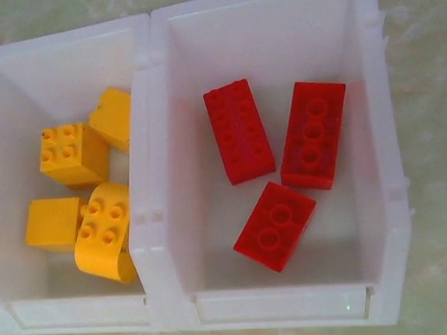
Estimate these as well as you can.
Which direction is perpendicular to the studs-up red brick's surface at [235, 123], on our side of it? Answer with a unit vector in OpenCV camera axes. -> [-0.21, -0.36, -0.91]
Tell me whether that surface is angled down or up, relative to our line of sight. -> up
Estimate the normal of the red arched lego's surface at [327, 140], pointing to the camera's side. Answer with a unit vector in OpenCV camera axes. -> [-0.31, -0.37, -0.88]
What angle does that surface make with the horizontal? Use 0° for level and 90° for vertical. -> 6°
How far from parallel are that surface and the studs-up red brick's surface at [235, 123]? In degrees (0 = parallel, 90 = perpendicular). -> 6°
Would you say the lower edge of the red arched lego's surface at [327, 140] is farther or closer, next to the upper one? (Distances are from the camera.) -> closer
